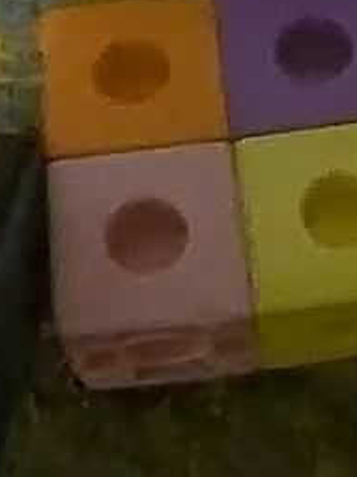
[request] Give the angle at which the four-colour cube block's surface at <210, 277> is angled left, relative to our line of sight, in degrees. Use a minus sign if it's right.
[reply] 4
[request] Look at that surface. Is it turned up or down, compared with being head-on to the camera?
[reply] up
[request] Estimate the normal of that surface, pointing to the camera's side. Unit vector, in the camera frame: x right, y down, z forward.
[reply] [-0.08, -0.32, -0.94]
